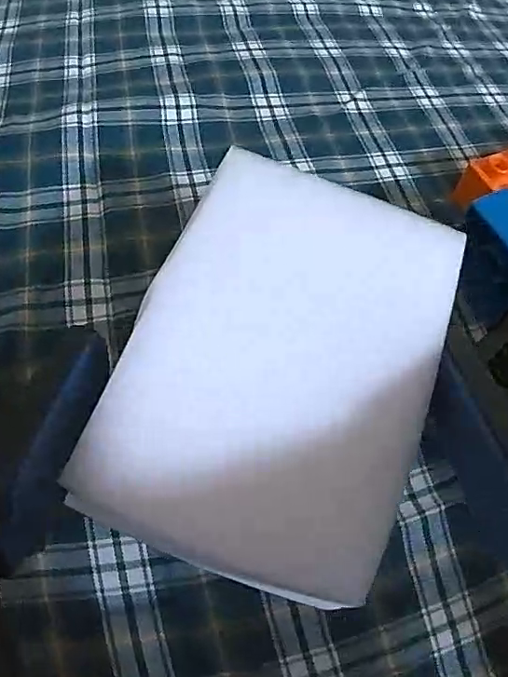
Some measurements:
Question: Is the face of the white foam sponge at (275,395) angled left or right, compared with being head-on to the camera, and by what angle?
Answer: 10 degrees right

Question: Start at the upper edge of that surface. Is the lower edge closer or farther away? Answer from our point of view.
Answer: Closer

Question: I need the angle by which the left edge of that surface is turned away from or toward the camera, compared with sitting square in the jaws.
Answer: 7 degrees toward

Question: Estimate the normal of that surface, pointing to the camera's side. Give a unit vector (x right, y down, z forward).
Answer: [0.13, -0.33, -0.94]

